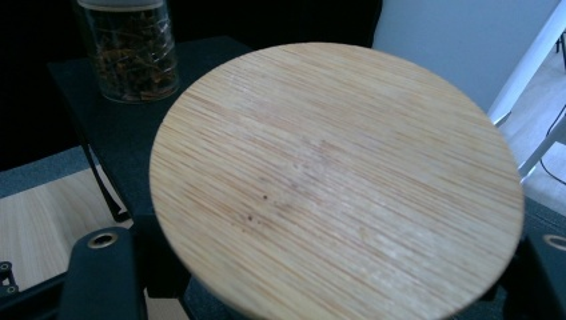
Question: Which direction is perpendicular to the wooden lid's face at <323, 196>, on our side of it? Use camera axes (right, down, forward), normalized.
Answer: x=0.00, y=-0.61, z=-0.79

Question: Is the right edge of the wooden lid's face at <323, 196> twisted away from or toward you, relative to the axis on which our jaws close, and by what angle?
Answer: 0°

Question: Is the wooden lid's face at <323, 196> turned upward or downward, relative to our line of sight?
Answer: Up

